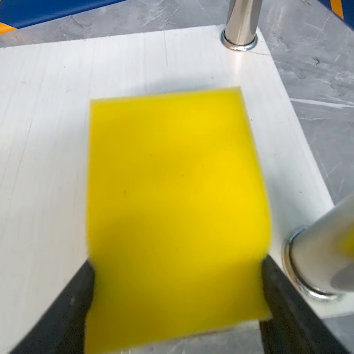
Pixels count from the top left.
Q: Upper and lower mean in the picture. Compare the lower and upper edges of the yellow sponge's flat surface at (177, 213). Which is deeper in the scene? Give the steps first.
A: Normal (right, down, forward): [0.02, -0.35, -0.94]
Result: upper
